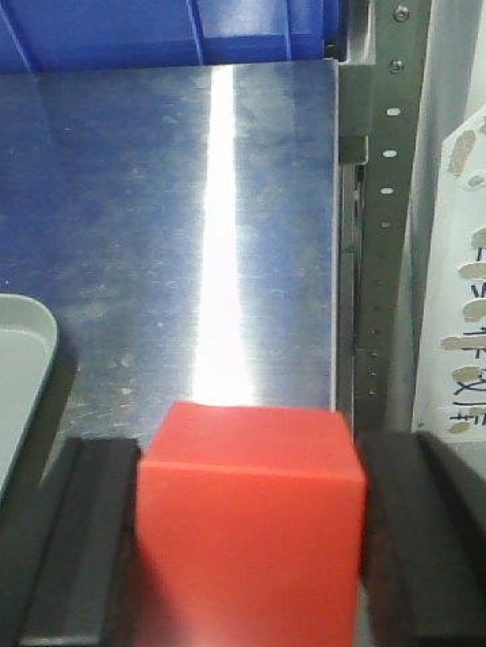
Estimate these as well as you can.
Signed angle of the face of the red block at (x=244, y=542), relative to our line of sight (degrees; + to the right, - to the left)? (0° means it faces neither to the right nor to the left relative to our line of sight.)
1
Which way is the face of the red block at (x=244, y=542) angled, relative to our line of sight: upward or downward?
down
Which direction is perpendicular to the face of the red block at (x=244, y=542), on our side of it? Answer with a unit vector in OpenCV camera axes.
x=0.01, y=0.17, z=-0.99
